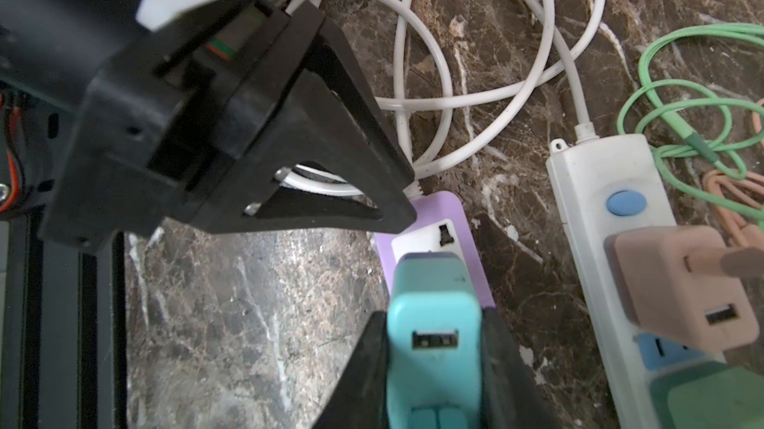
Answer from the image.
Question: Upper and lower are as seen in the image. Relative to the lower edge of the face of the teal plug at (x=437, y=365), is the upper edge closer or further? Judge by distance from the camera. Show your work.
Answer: Normal (right, down, forward): [-0.13, 0.10, -0.99]
Result: Closer

